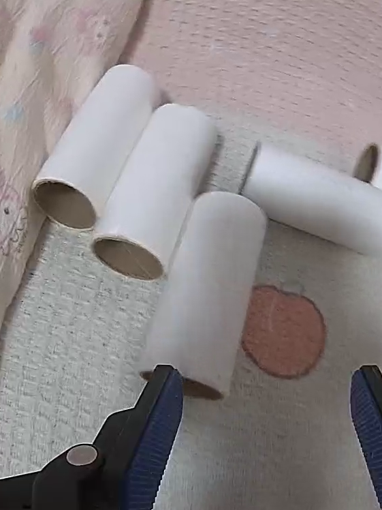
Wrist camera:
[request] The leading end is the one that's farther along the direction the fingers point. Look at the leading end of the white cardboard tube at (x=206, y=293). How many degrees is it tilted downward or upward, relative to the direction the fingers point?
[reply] 44° upward
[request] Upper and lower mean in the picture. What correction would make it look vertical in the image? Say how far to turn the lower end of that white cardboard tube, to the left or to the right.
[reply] turn it 14° to the right
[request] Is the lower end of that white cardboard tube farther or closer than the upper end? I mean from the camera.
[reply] closer
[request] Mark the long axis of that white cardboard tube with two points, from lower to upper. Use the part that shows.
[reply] (x=182, y=393) and (x=232, y=193)
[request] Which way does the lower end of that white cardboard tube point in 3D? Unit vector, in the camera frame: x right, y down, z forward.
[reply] x=-0.25, y=0.83, z=-0.50
